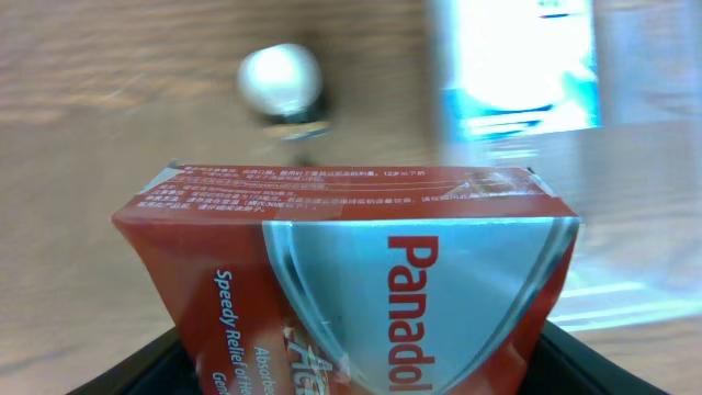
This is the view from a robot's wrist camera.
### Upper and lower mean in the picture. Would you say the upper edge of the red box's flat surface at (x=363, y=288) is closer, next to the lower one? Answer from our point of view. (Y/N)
Y

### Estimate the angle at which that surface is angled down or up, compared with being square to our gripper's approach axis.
2 deg up

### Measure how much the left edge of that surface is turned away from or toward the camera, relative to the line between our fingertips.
0 deg

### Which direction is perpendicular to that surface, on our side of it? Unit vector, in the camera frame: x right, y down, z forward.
x=-0.01, y=0.41, z=-0.91

